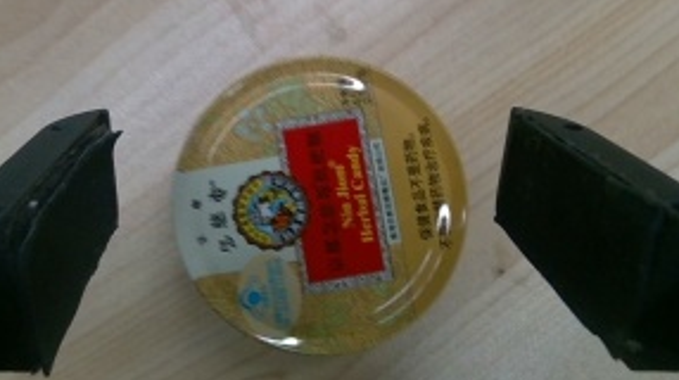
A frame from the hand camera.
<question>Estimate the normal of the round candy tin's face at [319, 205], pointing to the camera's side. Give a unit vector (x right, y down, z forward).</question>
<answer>(0.12, 0.07, -0.99)</answer>
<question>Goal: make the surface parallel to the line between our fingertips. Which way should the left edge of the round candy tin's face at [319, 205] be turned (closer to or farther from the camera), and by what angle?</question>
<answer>turn it closer to the camera by 2°</answer>
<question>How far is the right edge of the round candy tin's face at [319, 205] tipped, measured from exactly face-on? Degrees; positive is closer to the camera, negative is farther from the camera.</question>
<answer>-5</answer>
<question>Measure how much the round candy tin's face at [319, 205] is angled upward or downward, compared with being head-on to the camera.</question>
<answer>downward by 6°</answer>
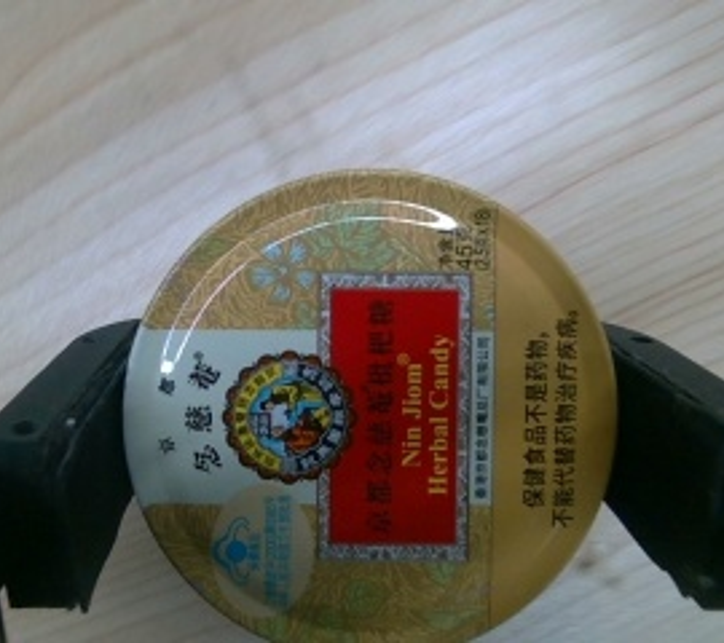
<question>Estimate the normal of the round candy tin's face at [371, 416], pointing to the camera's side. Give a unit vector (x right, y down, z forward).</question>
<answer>(0.08, 0.03, -1.00)</answer>
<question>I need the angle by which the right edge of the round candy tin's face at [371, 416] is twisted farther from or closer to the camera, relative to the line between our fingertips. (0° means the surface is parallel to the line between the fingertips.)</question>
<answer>closer to the camera by 2°</answer>
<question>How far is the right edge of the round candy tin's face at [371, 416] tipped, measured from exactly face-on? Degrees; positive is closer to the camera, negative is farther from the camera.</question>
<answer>-5</answer>
